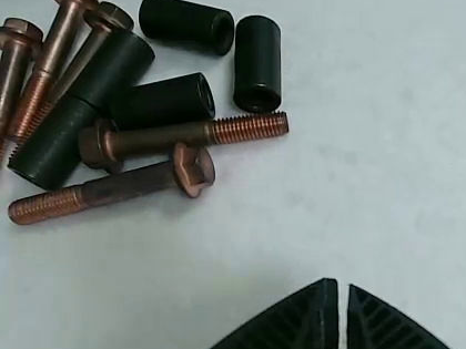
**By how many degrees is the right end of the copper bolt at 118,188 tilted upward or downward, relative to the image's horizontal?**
upward by 14°

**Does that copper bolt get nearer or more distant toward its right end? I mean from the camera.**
nearer

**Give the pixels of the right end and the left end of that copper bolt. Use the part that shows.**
213,164 and 9,216

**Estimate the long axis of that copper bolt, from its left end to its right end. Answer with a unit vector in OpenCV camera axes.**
[0.92, -0.25, -0.30]

